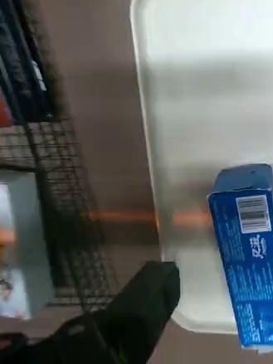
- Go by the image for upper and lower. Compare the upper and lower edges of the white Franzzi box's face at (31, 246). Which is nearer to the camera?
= the upper edge
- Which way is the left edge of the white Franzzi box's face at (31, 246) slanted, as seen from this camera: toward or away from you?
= toward me
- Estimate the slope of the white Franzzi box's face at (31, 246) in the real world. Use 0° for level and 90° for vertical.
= 88°
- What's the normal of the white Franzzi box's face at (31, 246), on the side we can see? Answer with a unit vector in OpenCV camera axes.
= (0.90, 0.12, -0.43)
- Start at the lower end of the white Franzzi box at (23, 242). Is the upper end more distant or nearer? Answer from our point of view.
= nearer
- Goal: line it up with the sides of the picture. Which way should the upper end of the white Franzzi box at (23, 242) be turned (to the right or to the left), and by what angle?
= turn it 6° to the right
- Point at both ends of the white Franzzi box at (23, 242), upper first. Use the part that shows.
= (15, 170) and (31, 317)
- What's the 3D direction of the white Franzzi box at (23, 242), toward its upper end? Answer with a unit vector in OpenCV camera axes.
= (-0.01, -0.94, -0.34)
